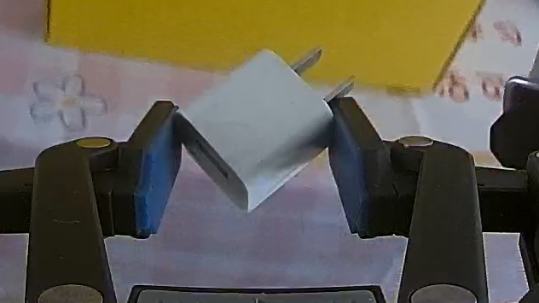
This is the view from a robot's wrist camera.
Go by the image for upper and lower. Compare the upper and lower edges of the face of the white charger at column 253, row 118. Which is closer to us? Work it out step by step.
Normal (right, down, forward): x=0.01, y=-0.46, z=-0.89
Result: lower
